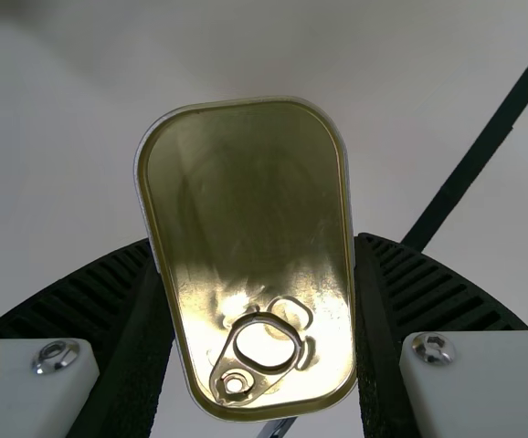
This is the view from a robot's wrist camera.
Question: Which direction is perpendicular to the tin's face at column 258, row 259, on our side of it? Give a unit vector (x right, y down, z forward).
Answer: (0.01, 0.13, -0.99)

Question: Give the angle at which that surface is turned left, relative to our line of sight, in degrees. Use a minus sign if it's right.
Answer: 0

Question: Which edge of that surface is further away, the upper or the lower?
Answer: the lower edge

